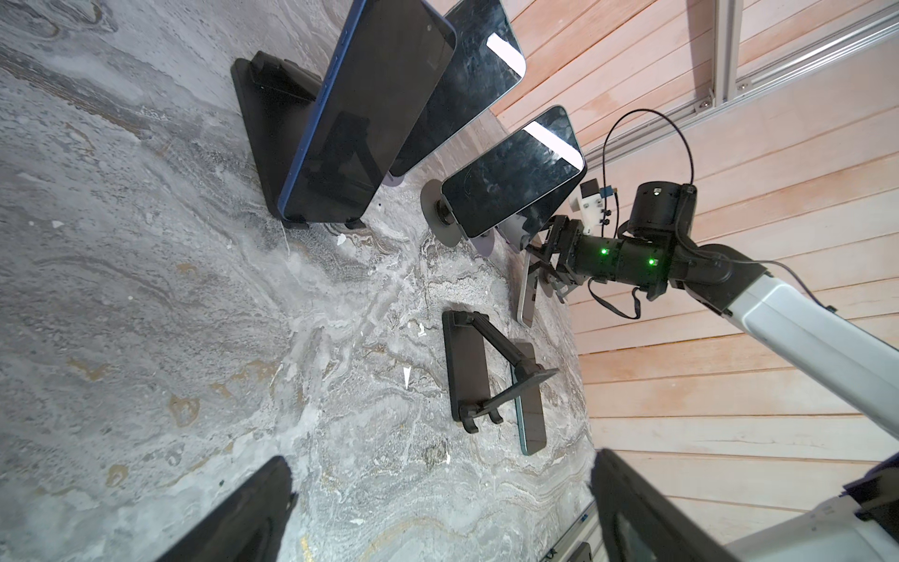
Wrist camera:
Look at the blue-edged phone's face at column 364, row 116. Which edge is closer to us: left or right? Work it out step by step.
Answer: Normal (right, down, forward): (0.58, 0.76, -0.29)
Result: left
